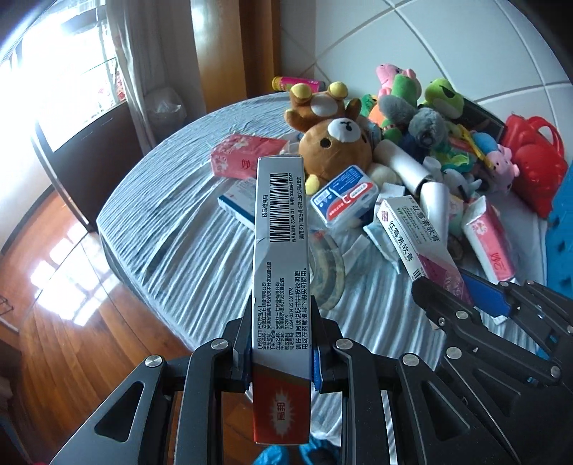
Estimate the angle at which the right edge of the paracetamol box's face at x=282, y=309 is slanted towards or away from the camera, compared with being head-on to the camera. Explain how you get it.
Normal (right, down, forward): x=-0.01, y=-0.34, z=-0.94
Result: Towards the camera by 2°.
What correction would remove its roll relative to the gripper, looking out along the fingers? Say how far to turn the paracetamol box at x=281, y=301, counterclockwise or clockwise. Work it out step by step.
Ends: upper x=281, y=155; lower x=280, y=444
Axis, lower to upper (right, down, forward): x=0.00, y=-0.94, z=0.34
Fingers: x=-0.03, y=-0.21, z=0.98
Result: 0°.
